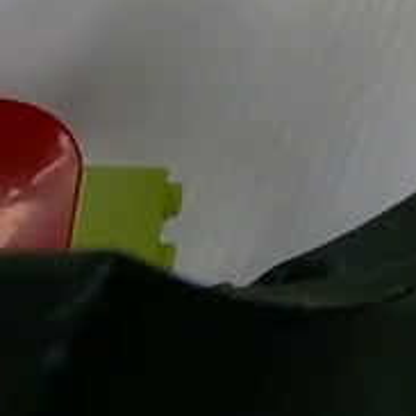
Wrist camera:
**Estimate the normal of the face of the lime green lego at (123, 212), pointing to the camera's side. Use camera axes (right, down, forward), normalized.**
x=0.18, y=-0.08, z=-0.98

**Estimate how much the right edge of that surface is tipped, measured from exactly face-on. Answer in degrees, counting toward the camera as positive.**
-7

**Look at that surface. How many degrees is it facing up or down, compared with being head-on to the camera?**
5 degrees up

